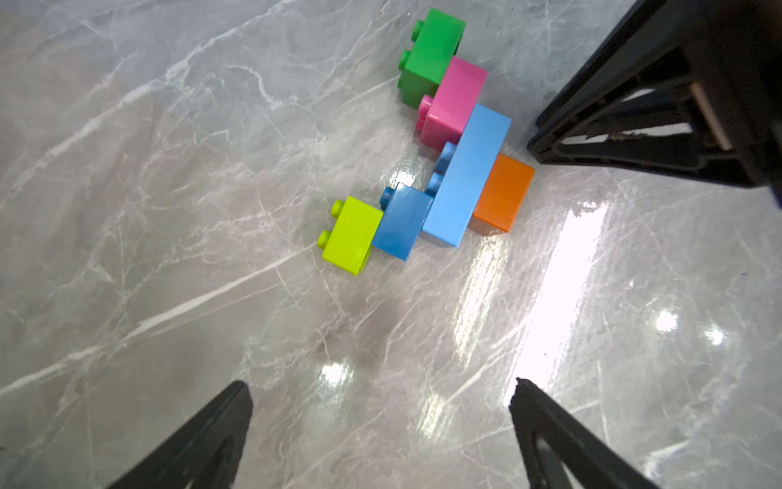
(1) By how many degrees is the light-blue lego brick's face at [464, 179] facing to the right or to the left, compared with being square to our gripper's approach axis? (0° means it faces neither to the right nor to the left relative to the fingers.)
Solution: 3 degrees to the left
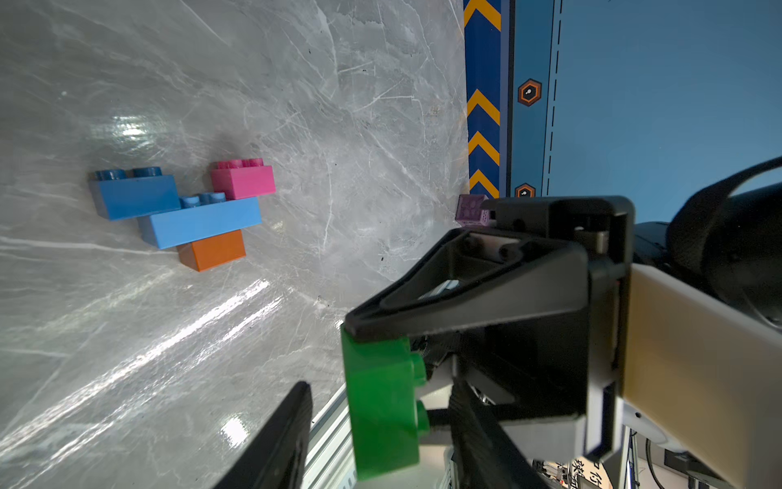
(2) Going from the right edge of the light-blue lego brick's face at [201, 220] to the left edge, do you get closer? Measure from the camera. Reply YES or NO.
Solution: YES
